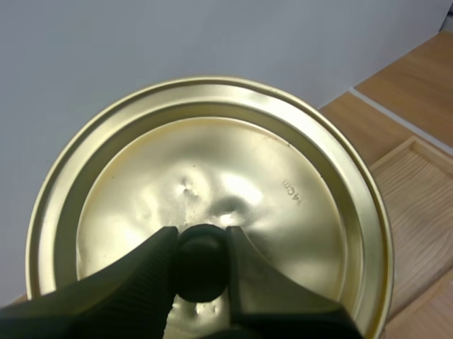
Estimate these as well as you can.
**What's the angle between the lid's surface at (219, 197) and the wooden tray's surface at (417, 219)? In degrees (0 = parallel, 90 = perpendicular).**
30 degrees

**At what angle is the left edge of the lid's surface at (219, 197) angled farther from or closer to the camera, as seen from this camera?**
6 degrees farther

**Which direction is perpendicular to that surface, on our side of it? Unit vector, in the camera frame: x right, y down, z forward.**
[-0.07, -0.08, -0.99]

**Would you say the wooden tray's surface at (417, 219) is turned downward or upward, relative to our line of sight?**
up

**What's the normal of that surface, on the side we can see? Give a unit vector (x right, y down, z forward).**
[-0.17, -0.55, -0.81]

